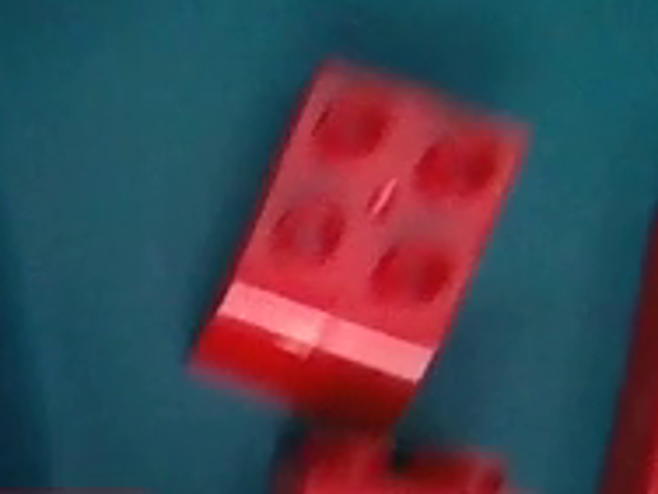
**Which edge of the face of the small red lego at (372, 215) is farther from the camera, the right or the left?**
The right edge

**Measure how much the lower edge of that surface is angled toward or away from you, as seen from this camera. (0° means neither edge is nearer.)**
Toward me by 3°

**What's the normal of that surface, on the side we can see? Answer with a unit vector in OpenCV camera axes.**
x=0.12, y=-0.03, z=-0.99

